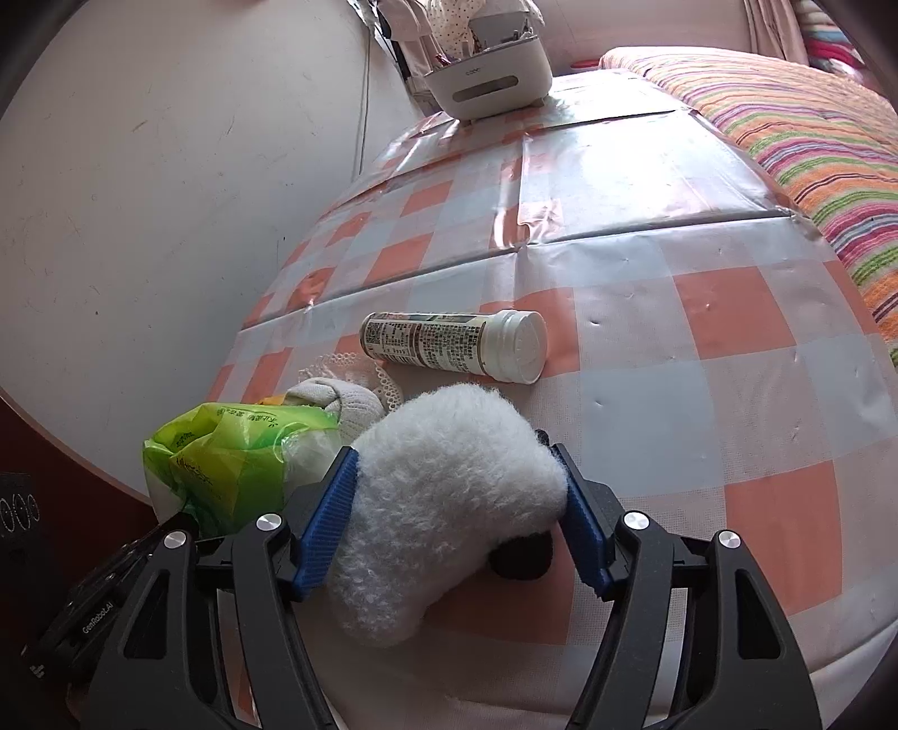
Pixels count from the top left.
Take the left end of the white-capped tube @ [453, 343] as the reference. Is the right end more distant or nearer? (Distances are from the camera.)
Nearer
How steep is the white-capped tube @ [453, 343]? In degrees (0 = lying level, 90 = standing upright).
0 deg
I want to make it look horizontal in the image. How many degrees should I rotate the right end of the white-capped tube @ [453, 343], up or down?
Turn it 6 deg up
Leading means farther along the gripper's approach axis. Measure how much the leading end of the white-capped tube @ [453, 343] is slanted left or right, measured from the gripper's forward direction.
54 deg left
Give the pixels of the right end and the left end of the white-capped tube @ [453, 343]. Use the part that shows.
[547, 355] and [358, 333]
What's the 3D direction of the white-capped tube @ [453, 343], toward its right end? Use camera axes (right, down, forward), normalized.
(0.81, 0.13, -0.58)
